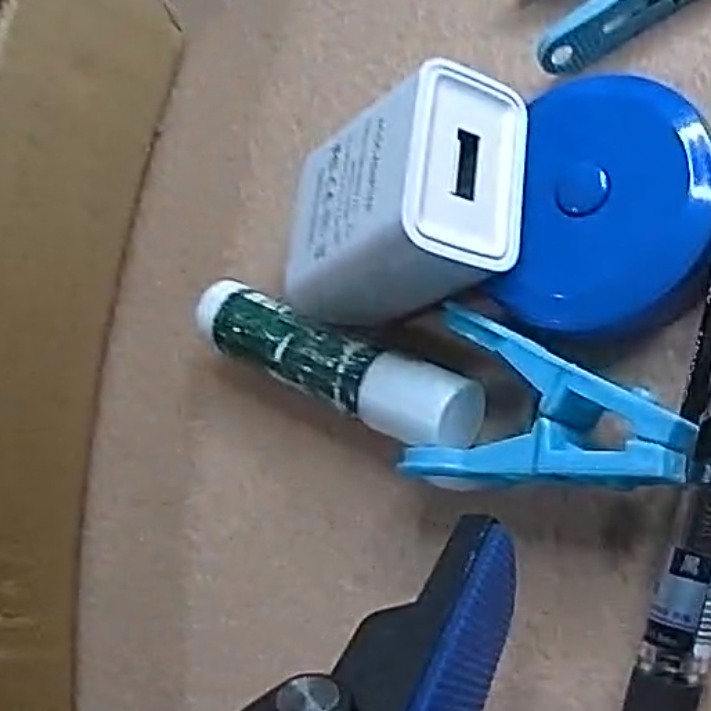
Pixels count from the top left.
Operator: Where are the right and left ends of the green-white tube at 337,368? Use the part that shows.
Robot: 479,431 and 199,301
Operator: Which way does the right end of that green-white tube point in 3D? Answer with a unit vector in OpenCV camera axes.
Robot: [0.72, 0.30, -0.63]
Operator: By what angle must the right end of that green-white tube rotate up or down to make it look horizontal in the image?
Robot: turn it 25 degrees up
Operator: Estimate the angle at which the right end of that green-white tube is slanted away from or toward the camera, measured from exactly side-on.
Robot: 41 degrees toward
